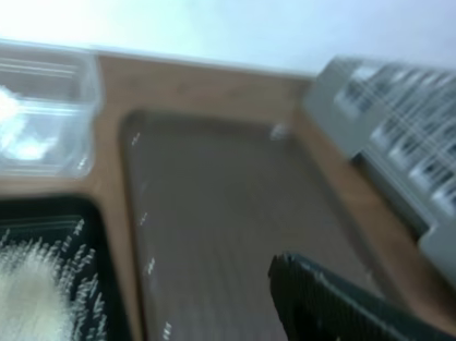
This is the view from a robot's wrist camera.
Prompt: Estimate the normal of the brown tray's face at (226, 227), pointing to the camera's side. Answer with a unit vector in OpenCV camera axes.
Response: (0.39, -0.67, -0.63)

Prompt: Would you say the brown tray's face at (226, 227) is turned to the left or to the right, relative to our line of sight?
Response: Right

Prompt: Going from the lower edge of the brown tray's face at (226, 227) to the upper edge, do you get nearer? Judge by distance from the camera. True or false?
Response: False

